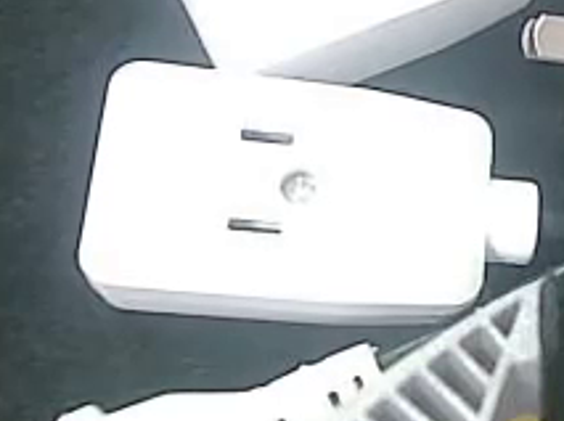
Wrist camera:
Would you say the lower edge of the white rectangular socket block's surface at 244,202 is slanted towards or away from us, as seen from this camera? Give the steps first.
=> Normal (right, down, forward): [-0.03, -0.25, -0.97]
Result: Towards us.
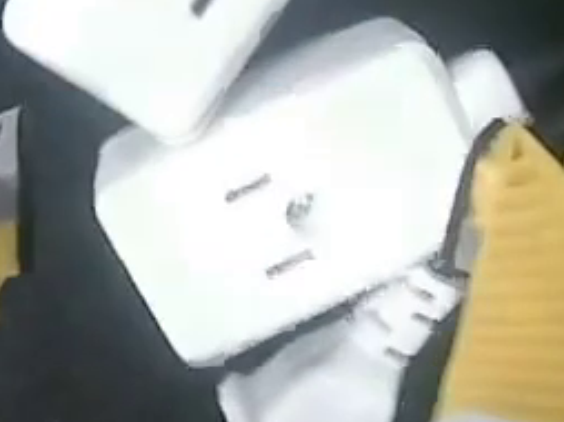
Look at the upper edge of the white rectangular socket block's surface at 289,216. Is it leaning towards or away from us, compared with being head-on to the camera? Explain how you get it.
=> Normal (right, down, forward): [0.11, 0.42, -0.90]
Result: Towards us.
